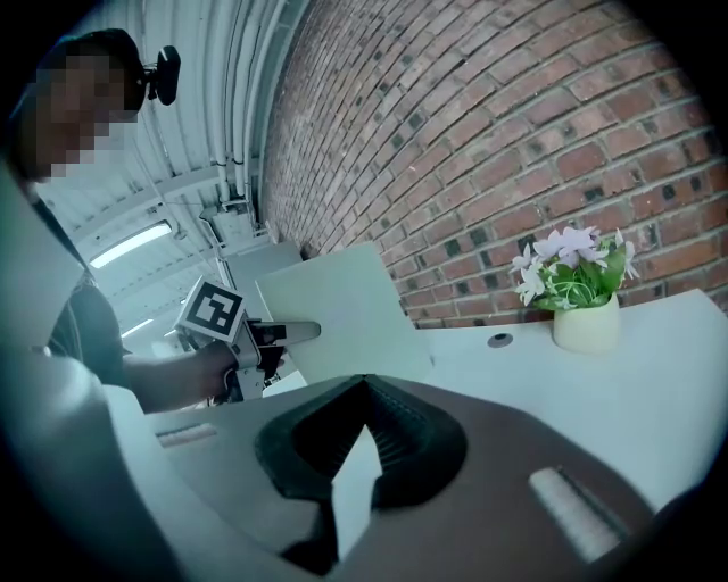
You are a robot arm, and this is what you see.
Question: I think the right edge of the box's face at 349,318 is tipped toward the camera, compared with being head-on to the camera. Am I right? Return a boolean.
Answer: false

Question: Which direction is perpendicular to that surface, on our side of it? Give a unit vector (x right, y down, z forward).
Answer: (0.45, -0.15, -0.88)

